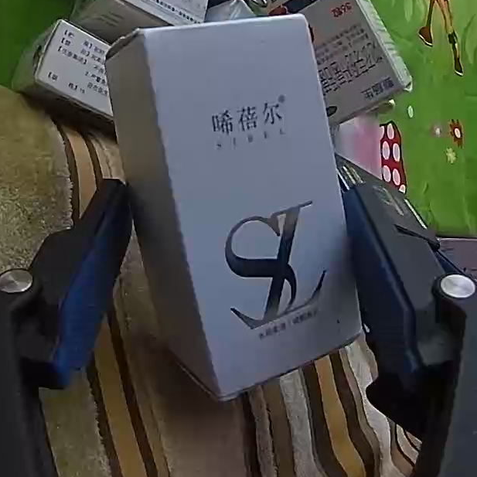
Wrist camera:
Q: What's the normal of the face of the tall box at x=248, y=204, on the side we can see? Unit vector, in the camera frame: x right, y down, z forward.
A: (0.44, 0.15, -0.89)
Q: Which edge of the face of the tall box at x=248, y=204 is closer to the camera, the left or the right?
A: Left.
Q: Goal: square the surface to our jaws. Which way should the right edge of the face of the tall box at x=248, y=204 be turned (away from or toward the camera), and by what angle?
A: Turn it 25 degrees toward the camera.
